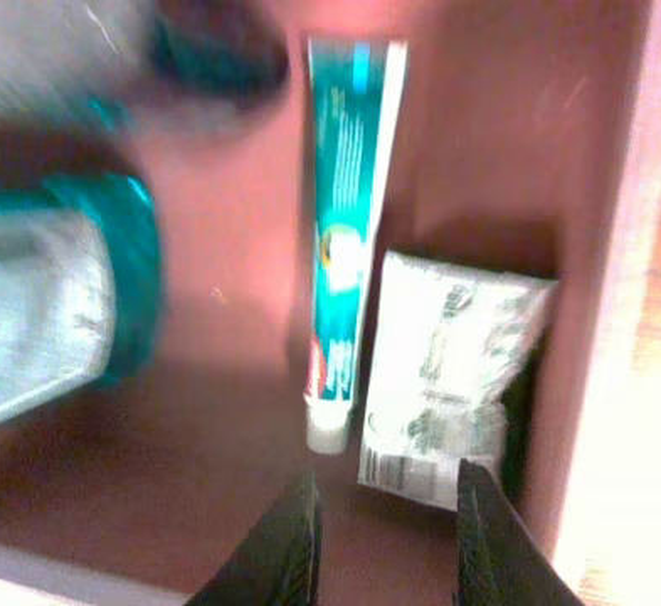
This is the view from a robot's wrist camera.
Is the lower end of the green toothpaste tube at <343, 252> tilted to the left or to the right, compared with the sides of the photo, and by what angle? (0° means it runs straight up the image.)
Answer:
To the left by 5 degrees
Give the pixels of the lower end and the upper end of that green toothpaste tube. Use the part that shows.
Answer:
<326, 453> and <361, 38>
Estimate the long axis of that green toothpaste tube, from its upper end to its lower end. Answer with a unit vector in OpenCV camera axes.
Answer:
(-0.08, 0.99, 0.13)
